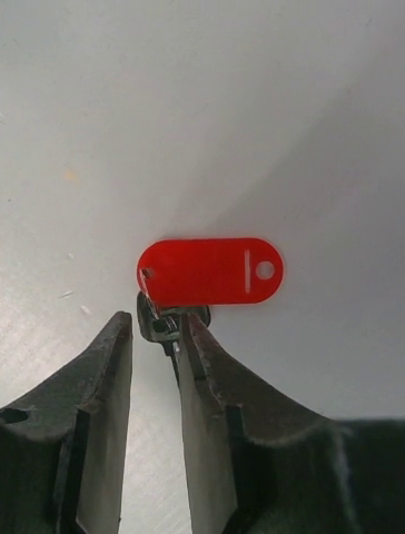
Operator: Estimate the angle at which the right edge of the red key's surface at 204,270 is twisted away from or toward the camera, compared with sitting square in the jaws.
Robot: 3 degrees toward the camera.
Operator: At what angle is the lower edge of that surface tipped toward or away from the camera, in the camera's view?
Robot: 1 degree away from the camera.
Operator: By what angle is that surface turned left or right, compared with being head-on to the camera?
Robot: 3 degrees right.
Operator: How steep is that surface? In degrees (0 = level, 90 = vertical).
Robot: 5 degrees.
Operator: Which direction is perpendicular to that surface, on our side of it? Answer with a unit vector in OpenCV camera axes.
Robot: [0.05, 0.02, -1.00]
